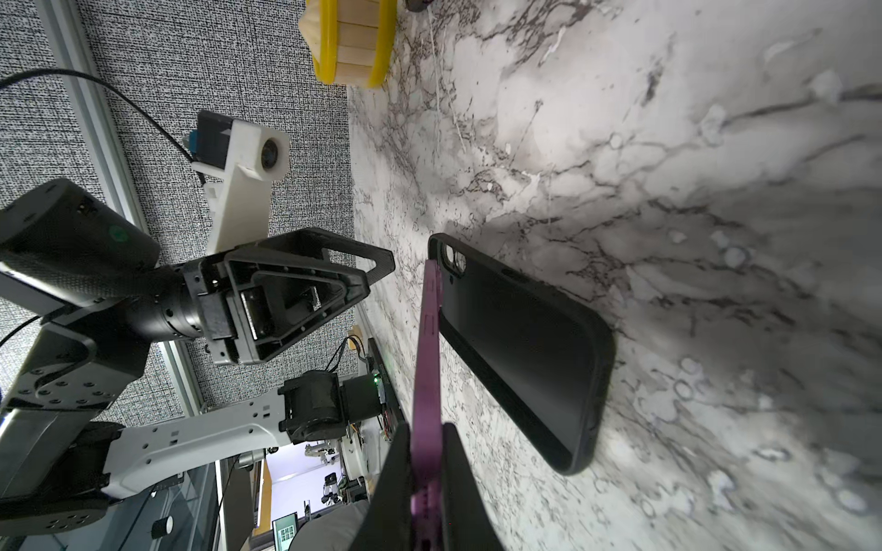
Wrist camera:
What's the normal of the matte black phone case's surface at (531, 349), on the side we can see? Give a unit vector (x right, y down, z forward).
x=-0.91, y=0.15, z=-0.38
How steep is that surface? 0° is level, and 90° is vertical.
2 degrees
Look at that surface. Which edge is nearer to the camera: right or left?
right
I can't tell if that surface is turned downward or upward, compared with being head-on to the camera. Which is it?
down
